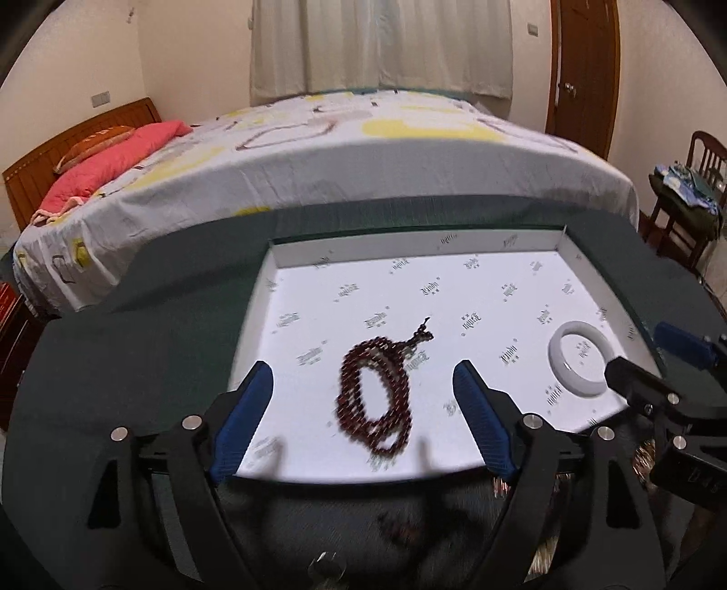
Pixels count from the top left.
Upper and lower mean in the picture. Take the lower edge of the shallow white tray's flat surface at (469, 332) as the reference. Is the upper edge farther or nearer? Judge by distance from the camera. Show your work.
Normal (right, down, forward): x=-0.06, y=-0.71, z=-0.71
Result: farther
